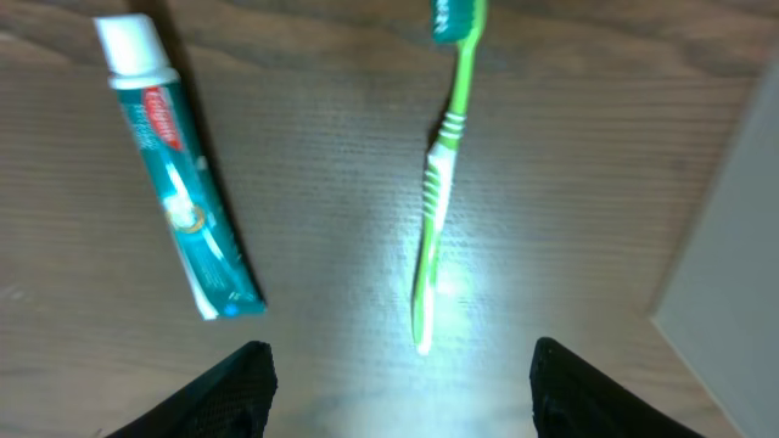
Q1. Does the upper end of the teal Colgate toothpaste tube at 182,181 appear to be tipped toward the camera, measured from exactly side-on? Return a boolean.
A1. true

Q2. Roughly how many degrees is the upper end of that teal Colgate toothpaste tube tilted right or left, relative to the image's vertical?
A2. left by 19 deg

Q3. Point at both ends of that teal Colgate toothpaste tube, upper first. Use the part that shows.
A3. 124,15 and 233,323

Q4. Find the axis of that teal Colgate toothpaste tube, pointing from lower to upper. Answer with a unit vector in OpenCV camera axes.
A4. [-0.06, -0.86, -0.51]

